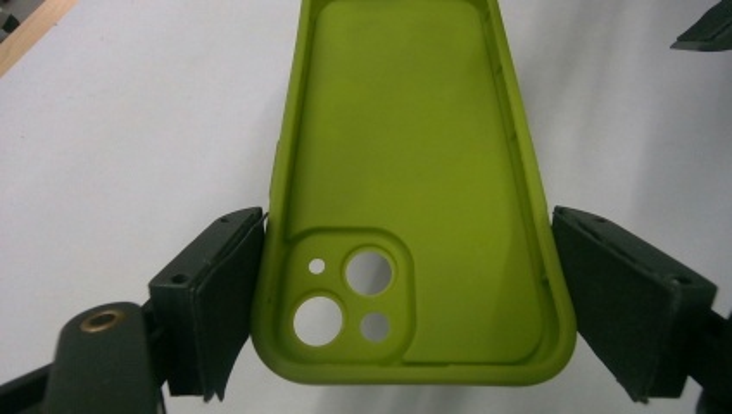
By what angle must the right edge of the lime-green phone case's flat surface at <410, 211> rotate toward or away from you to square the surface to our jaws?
turn it away from me by 2 degrees
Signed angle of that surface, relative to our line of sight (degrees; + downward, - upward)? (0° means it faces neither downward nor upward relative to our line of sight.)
-27
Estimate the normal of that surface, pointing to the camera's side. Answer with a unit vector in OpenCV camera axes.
[-0.03, -0.46, -0.89]
